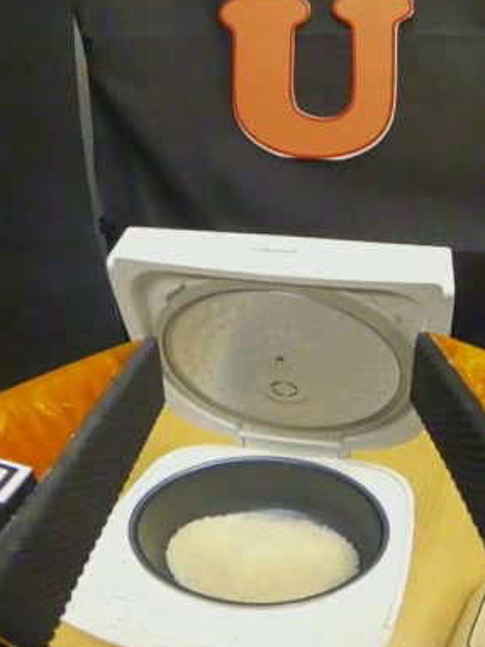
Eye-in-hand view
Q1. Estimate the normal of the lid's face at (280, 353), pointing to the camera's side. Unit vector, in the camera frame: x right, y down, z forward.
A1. x=-0.31, y=0.69, z=-0.65

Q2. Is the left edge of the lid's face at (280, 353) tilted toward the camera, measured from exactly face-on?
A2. No

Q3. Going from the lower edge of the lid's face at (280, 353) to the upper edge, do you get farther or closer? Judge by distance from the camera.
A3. Closer

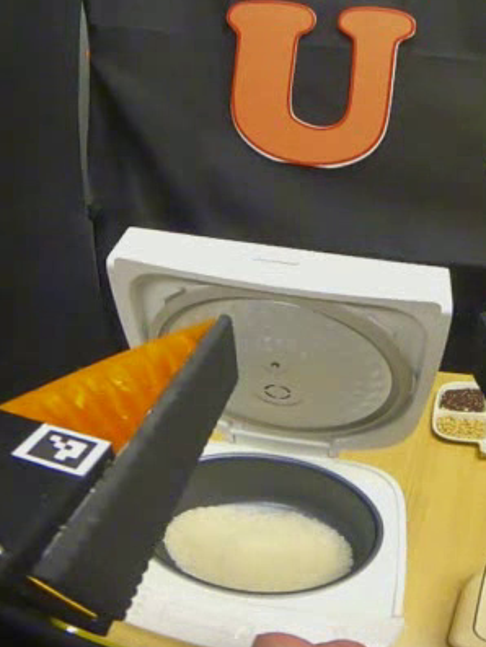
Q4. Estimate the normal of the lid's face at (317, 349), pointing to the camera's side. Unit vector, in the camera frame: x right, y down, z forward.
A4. x=-0.31, y=0.69, z=-0.65

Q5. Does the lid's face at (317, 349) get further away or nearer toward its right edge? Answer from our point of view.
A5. Nearer

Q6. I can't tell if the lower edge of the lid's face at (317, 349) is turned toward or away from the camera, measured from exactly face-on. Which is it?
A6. Away from the camera

